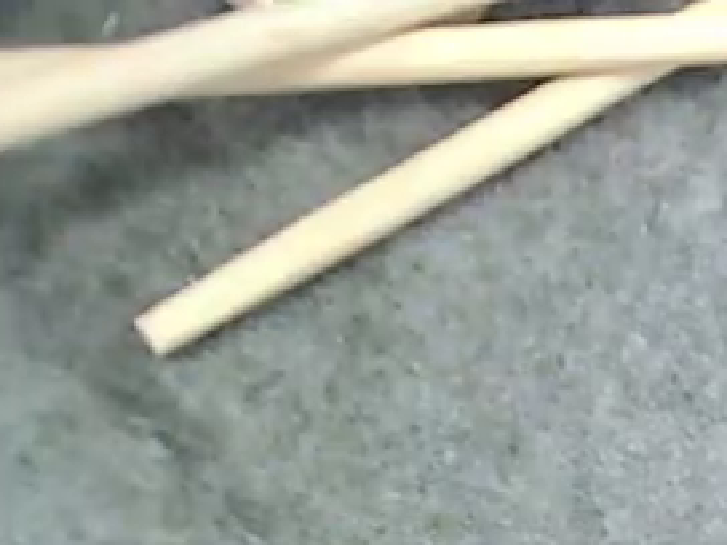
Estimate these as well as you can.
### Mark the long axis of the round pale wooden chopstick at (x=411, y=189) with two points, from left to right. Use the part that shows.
(x=143, y=338) and (x=665, y=49)

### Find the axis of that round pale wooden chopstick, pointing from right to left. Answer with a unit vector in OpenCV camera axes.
(-0.83, 0.52, -0.22)

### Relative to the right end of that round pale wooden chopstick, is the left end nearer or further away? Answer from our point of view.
nearer

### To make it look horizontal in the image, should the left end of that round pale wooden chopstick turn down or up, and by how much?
turn it 29 deg up

